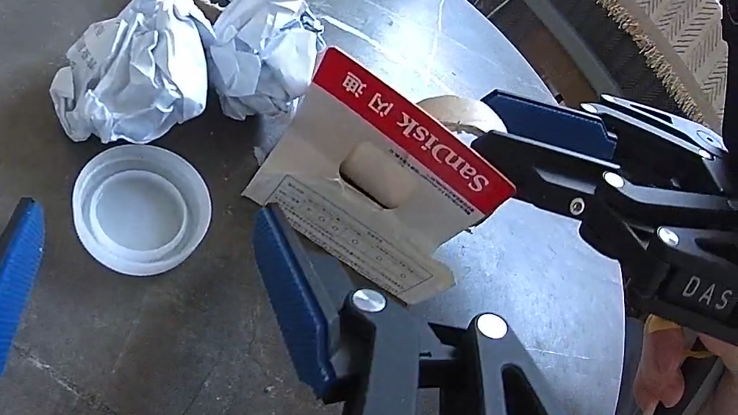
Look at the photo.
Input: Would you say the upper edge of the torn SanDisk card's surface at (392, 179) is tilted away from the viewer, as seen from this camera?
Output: no
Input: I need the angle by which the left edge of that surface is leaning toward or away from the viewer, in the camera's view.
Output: 7° away
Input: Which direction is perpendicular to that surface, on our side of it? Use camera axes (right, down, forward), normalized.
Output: (-0.15, 0.59, -0.79)
